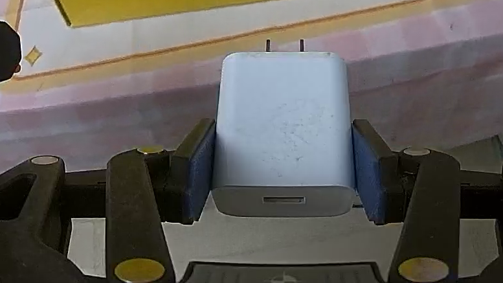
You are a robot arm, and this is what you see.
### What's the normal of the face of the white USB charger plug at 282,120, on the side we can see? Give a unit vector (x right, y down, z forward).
(-0.05, -0.46, -0.89)

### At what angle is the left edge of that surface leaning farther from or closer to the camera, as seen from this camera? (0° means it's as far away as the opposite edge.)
0°.

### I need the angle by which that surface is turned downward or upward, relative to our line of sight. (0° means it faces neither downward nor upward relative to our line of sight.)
Upward by 30°.

